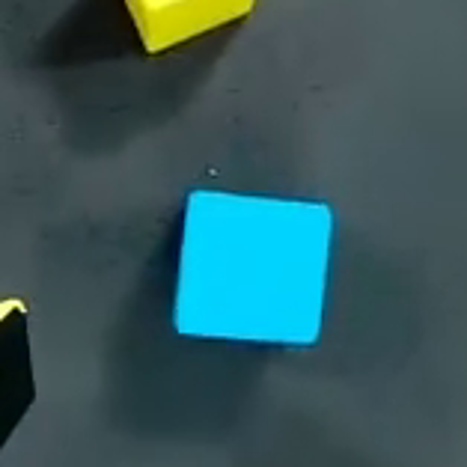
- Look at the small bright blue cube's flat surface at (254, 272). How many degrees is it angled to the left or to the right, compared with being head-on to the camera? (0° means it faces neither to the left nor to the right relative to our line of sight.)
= 7 degrees right
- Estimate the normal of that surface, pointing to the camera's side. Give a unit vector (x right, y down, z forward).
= x=0.09, y=-0.03, z=-1.00
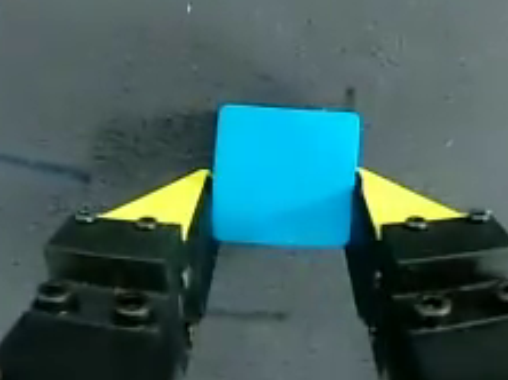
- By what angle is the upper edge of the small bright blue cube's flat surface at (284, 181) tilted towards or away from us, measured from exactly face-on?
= 12 degrees towards
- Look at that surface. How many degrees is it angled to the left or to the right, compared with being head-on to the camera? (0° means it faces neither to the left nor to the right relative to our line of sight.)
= 4 degrees right
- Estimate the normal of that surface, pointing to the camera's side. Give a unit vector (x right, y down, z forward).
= x=0.00, y=0.22, z=-0.98
